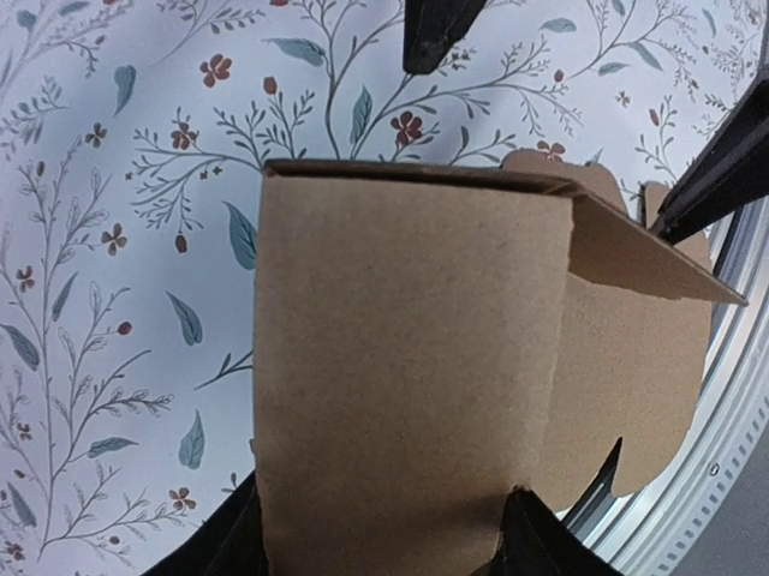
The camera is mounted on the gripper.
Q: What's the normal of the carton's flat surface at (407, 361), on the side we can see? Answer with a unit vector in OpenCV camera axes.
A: (0.02, 0.08, -1.00)
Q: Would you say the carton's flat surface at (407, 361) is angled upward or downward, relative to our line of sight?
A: Down.
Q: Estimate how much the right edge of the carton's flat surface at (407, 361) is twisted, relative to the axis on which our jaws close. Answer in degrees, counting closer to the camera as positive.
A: -1
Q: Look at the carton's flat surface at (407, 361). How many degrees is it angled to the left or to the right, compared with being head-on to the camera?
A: Right by 4°.
